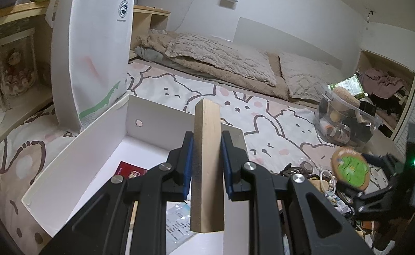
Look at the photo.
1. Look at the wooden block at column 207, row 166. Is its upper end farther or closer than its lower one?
Farther
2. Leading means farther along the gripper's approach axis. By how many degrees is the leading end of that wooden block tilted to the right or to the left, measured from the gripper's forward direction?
0 deg
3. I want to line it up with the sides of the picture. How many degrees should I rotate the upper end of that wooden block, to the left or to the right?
0 deg
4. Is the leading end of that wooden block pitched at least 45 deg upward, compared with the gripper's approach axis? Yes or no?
No
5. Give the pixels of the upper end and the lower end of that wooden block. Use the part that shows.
column 206, row 98 and column 207, row 232
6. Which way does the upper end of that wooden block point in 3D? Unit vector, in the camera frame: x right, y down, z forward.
x=-0.01, y=-0.86, z=0.51
